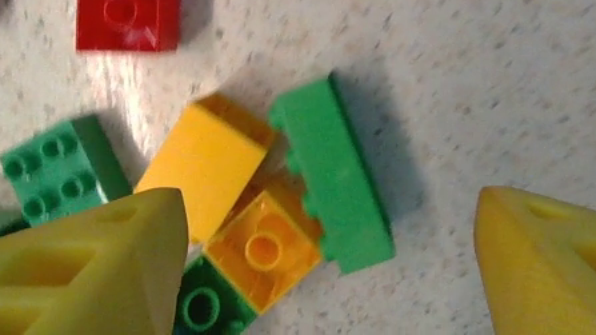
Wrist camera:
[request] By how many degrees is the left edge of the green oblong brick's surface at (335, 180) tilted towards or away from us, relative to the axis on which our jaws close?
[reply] away by 5 deg
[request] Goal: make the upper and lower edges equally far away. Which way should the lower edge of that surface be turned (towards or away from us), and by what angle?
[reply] turn it towards us by 17 deg
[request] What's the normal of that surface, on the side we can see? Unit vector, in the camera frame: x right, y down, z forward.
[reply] x=-0.14, y=0.27, z=-0.95
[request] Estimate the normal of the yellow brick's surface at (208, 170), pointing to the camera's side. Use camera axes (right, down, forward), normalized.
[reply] x=-0.11, y=0.25, z=-0.96
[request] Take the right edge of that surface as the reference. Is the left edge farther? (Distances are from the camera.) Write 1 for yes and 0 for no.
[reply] 1
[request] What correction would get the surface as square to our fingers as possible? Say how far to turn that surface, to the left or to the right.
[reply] turn it right by 4 deg
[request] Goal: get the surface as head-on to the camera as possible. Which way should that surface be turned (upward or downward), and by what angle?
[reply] turn it up by 15 deg
